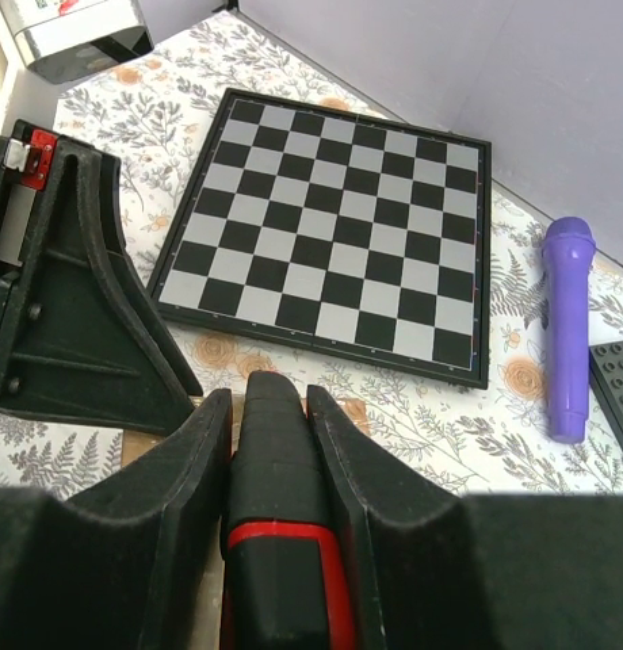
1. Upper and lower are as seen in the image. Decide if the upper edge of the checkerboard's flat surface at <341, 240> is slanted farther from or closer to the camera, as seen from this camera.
farther from the camera
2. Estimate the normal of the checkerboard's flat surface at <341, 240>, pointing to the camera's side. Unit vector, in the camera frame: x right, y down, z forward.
x=0.13, y=-0.48, z=-0.87
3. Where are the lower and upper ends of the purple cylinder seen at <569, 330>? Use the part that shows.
<567, 442> and <570, 216>
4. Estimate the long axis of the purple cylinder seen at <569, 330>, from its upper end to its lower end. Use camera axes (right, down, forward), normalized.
x=-0.22, y=0.87, z=-0.45
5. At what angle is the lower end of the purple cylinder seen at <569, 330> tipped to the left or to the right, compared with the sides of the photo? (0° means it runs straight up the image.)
to the left by 1°
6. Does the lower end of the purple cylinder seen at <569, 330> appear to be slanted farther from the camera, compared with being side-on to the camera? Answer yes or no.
no
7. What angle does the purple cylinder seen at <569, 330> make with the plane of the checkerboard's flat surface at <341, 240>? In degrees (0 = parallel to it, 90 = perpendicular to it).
4°
